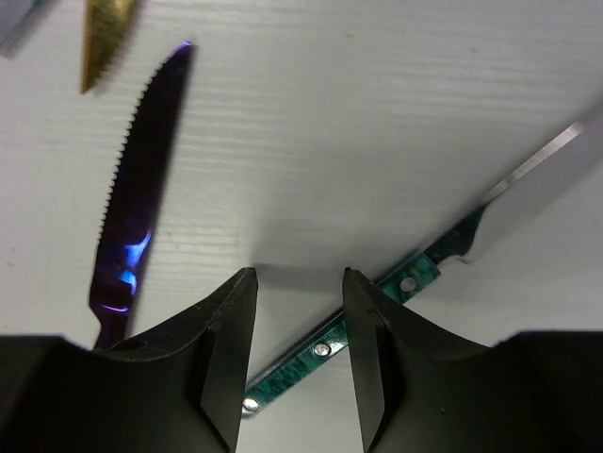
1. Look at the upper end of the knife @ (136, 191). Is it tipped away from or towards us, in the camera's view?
towards
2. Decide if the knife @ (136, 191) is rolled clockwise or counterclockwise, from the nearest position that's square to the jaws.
CW
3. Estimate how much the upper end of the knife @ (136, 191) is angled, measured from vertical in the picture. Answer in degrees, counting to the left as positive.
-13
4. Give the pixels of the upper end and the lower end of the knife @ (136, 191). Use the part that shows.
(173, 36) and (101, 348)
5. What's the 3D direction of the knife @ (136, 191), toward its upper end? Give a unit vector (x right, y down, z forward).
[0.37, -0.86, -0.36]
